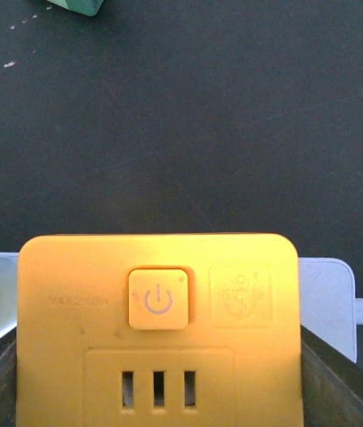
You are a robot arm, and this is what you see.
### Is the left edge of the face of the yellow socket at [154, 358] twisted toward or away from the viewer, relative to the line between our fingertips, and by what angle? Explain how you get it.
Normal (right, down, forward): (0.09, -0.09, -0.99)
Line between the fingertips: (1.00, -0.01, 0.07)
Result: Toward by 1 deg

